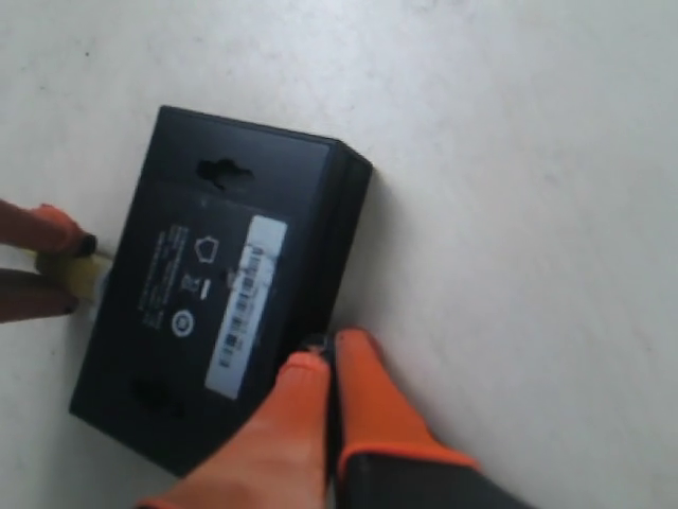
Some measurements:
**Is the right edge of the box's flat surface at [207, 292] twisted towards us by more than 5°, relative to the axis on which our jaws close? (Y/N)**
Y

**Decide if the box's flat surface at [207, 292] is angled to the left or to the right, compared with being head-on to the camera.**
Left

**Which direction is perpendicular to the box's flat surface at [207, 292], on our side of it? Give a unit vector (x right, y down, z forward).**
[-0.40, -0.06, -0.92]

